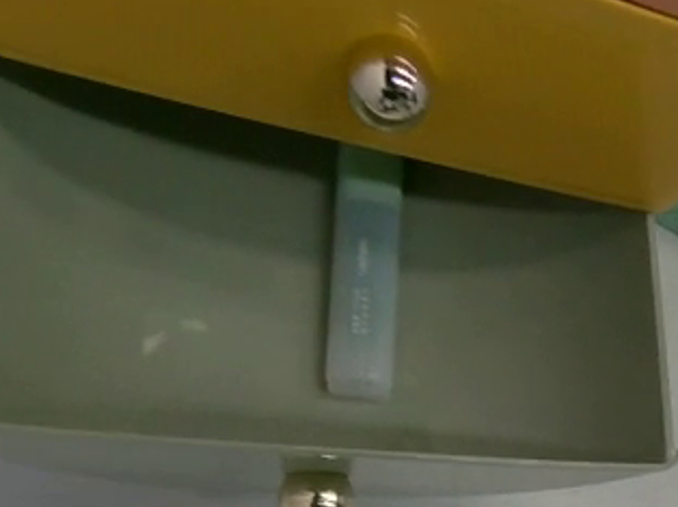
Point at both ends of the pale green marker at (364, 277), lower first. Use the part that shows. (355, 398) and (374, 151)
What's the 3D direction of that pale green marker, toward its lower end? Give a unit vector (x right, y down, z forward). x=-0.10, y=0.96, z=-0.26
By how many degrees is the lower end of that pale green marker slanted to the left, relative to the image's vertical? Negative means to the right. 4
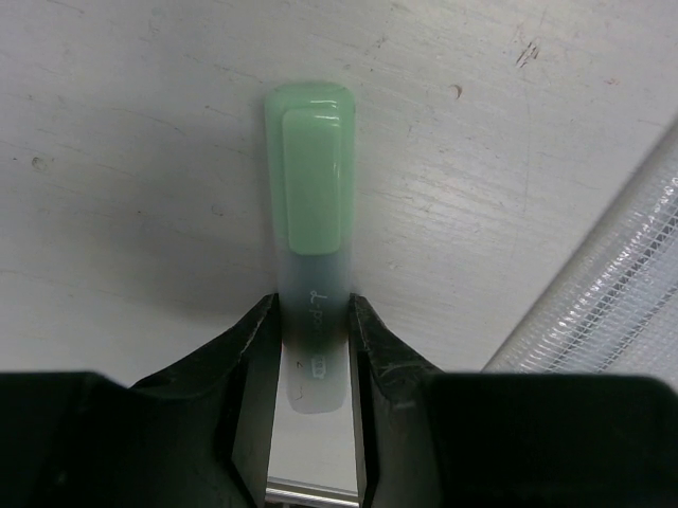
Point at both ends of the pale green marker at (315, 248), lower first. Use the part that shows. (320, 412) and (310, 83)
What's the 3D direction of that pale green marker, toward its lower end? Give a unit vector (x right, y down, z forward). x=0.00, y=0.85, z=0.52
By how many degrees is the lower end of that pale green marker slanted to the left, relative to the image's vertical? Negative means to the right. -2
